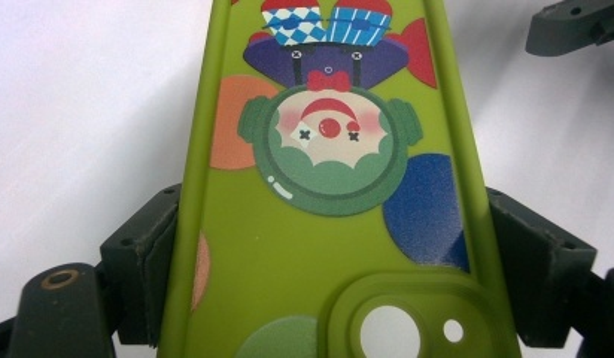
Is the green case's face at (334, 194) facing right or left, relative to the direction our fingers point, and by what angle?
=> 1 degree right
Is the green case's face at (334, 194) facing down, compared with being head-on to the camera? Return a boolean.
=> false
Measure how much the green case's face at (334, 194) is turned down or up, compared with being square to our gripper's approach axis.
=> 38 degrees up
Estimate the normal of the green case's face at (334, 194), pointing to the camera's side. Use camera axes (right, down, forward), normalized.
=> x=0.04, y=-0.35, z=-0.93
